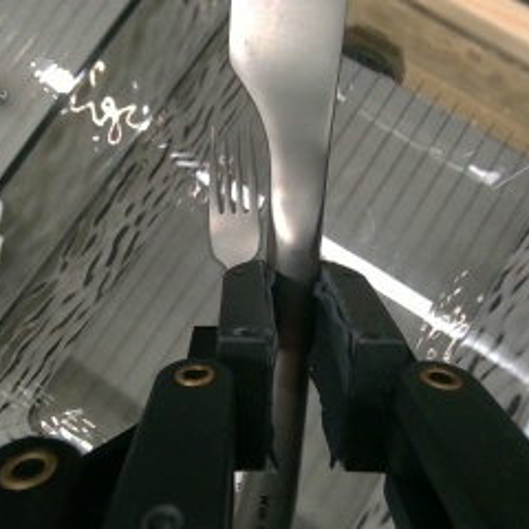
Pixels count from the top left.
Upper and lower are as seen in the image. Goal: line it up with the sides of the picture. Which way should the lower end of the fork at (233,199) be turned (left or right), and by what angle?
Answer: Turn it 2 deg left
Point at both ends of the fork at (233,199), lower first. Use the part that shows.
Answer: (236,267) and (231,129)
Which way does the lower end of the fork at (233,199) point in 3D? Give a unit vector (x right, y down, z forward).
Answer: x=0.03, y=1.00, z=0.01
